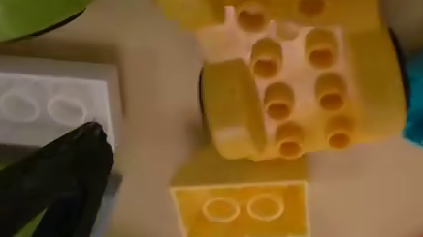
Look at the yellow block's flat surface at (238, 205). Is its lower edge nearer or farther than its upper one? Farther
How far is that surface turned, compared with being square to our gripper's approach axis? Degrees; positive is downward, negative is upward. -1
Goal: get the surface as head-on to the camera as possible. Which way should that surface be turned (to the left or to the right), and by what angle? Turn it 4 deg right
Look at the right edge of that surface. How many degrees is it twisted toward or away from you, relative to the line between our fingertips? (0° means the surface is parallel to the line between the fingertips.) 2 deg away
